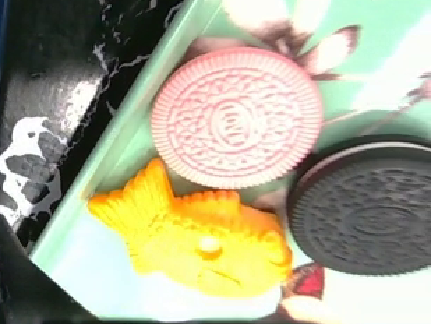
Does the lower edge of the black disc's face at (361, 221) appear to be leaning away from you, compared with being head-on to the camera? Yes.
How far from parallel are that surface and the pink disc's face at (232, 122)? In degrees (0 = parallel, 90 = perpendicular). 1°.
